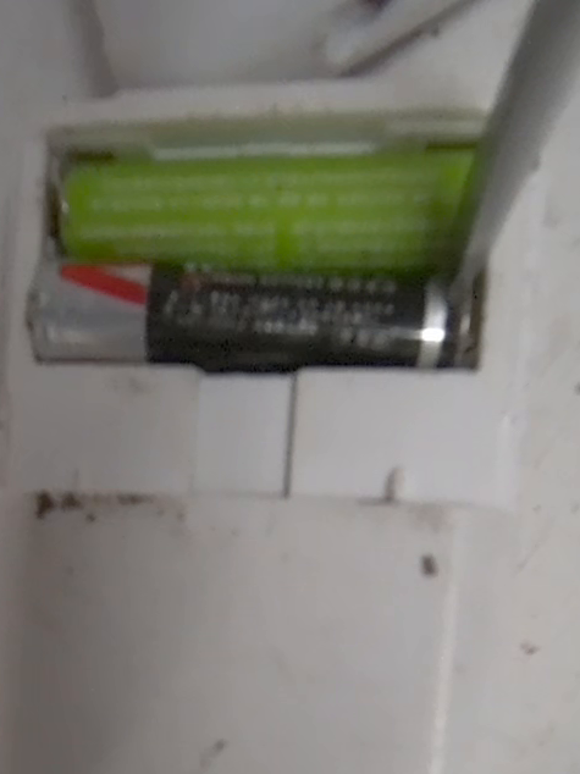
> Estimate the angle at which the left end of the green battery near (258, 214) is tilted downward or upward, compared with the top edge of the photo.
0°.
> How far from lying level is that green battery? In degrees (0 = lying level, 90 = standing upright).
6°.
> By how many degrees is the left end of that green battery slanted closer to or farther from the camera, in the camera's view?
Farther by 11°.
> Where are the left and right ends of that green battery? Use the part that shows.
(57, 213) and (464, 215)
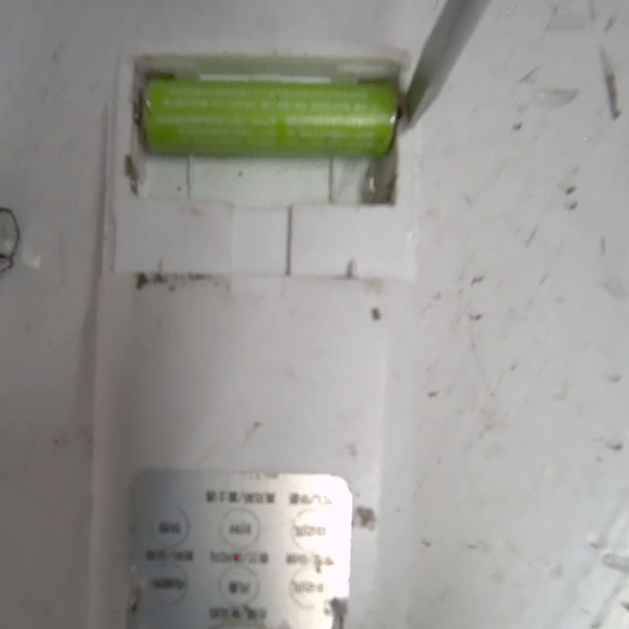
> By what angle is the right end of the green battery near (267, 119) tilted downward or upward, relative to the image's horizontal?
Down by 1°.
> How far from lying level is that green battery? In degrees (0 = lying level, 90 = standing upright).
10°.
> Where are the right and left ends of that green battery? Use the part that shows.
(396, 122) and (140, 117)
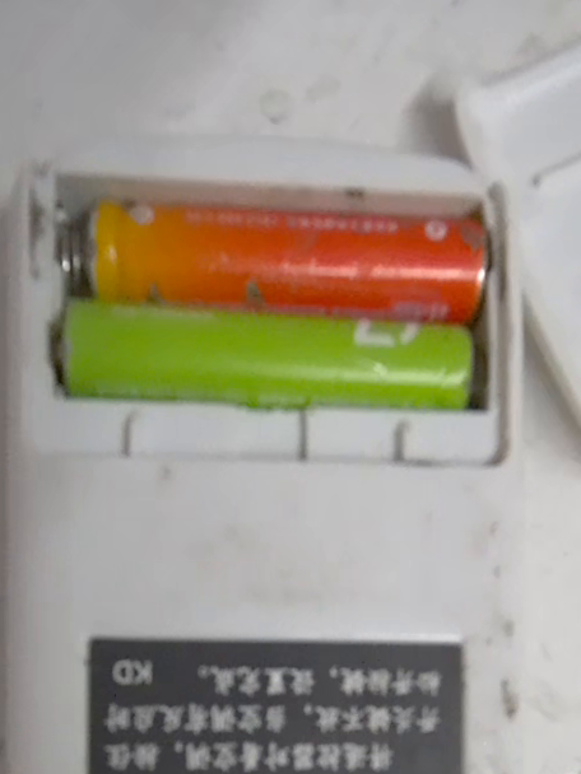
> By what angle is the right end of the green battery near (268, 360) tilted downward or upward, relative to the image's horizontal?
Down by 4°.
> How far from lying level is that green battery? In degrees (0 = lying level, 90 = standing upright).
6°.
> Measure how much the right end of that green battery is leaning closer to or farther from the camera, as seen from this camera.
Farther by 2°.
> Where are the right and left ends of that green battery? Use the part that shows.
(474, 373) and (58, 347)
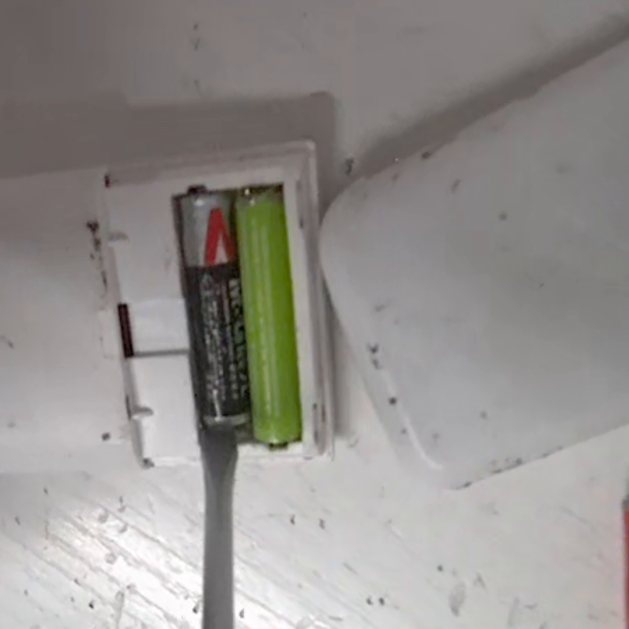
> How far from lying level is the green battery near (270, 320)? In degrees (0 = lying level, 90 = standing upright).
2°.
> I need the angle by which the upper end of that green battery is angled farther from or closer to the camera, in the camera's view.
Closer by 7°.
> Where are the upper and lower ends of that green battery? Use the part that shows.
(262, 187) and (278, 446)
